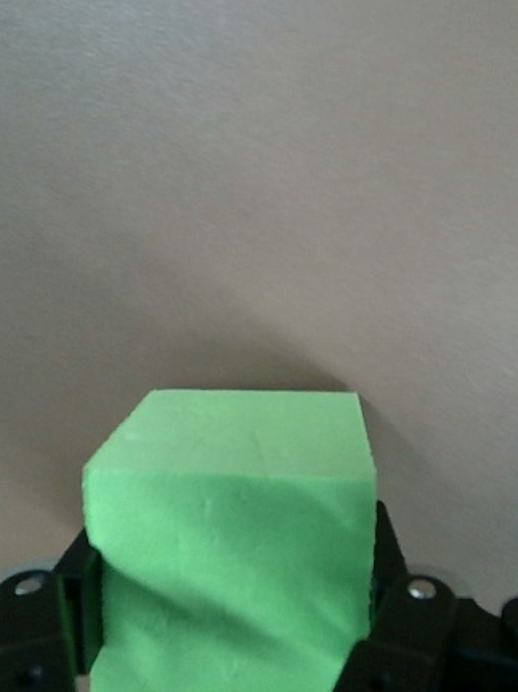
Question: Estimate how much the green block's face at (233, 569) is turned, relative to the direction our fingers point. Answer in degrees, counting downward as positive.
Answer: 1

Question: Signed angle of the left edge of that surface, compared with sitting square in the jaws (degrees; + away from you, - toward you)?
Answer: 4

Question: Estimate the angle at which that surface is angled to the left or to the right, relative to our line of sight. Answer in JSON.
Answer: {"direction": "left", "degrees": 9}

